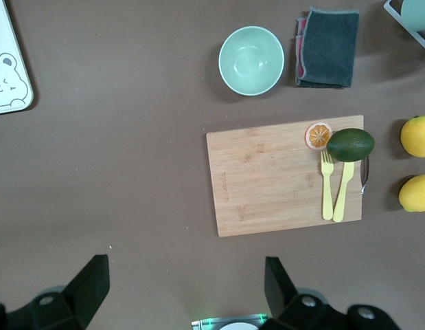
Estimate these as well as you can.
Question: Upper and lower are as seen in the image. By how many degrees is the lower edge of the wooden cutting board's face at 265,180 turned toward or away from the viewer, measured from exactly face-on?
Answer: away from the viewer by 17°

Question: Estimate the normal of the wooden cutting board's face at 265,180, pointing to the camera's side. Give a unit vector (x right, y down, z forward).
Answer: [0.02, 0.23, -0.97]

